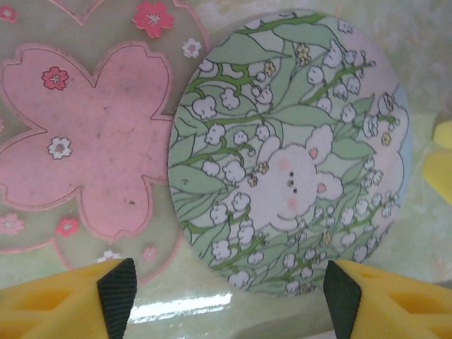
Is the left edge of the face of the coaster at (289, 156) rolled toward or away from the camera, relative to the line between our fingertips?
toward
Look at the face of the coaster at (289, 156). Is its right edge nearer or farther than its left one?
farther
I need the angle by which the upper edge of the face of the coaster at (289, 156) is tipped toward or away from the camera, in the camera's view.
toward by 7 deg
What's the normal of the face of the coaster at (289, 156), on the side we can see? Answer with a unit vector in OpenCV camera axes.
x=0.31, y=0.14, z=-0.94
